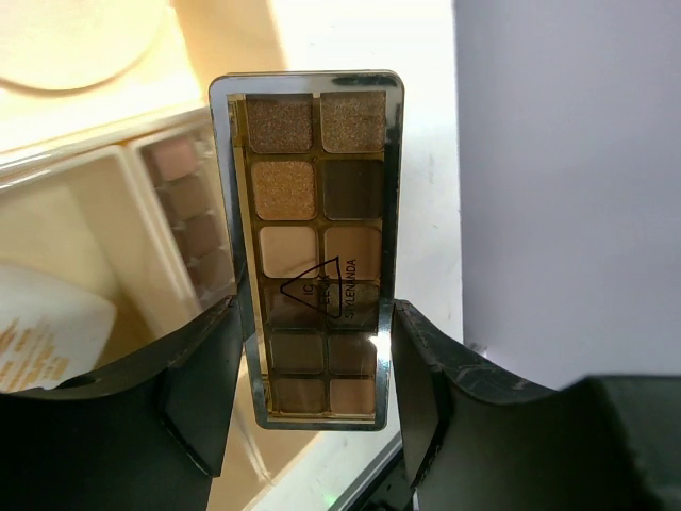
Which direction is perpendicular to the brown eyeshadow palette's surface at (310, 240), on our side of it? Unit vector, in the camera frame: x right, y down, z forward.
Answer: x=0.00, y=0.43, z=-0.91
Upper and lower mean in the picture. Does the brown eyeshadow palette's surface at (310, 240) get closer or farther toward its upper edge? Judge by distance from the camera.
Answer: closer
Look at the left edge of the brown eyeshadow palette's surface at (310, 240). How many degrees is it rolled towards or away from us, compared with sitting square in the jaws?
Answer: 0°
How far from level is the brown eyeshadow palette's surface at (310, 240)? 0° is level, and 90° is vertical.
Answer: 49°
